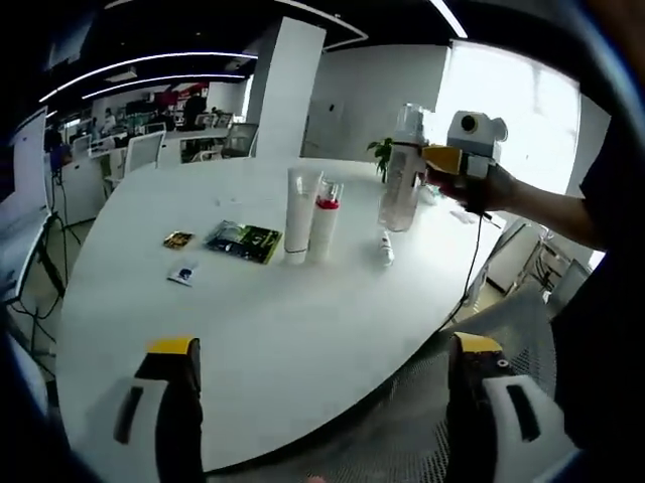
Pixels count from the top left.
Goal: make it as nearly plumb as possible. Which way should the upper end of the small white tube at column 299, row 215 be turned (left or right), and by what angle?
Turn it 2 deg right.

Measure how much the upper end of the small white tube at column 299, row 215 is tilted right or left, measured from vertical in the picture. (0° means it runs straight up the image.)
6 deg right.

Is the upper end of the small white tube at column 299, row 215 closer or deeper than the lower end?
Closer.

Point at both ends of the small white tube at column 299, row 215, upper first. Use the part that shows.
column 305, row 167 and column 294, row 264

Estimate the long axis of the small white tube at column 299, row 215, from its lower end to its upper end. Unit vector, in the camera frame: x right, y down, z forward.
x=0.15, y=-0.84, z=-0.52

